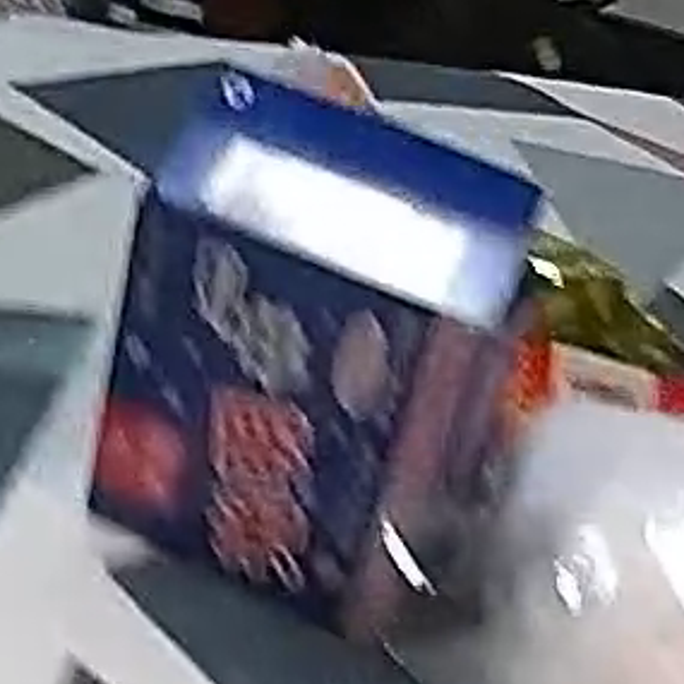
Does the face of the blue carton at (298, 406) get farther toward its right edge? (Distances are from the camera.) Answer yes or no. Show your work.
Normal (right, down, forward): (-0.37, 0.37, -0.85)
Result: No.

